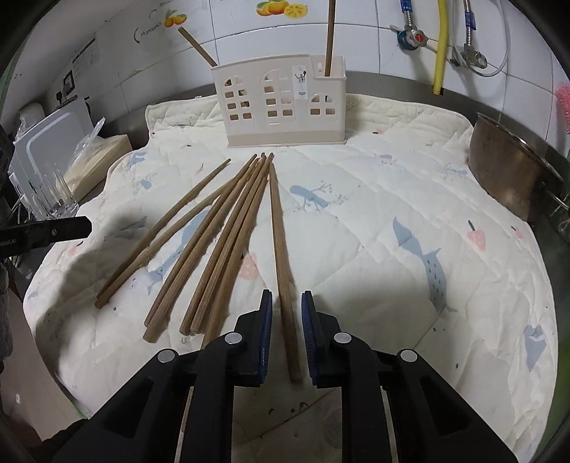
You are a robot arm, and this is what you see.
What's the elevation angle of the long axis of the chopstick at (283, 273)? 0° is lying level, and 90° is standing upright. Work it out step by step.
Ends: upper (272, 163); lower (294, 382)
Axis, lower to upper (right, down, forward): [-0.09, -0.68, 0.73]
Up: [-0.09, -0.72, -0.69]
Result: 0 degrees
